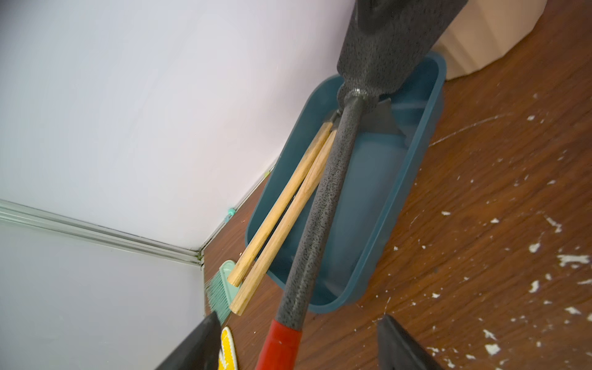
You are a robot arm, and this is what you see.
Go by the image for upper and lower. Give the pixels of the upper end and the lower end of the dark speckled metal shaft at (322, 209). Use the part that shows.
(357, 94) and (287, 326)
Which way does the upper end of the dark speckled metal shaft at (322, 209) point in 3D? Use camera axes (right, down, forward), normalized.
[0.33, -0.85, 0.41]
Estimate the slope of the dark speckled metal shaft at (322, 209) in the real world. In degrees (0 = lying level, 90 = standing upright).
6°
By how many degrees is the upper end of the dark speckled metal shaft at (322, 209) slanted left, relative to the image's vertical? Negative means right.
-17
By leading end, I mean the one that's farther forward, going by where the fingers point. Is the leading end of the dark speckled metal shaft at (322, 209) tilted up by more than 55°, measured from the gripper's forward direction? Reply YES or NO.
NO
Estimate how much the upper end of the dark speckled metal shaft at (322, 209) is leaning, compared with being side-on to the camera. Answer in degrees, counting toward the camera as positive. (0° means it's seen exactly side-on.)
-27
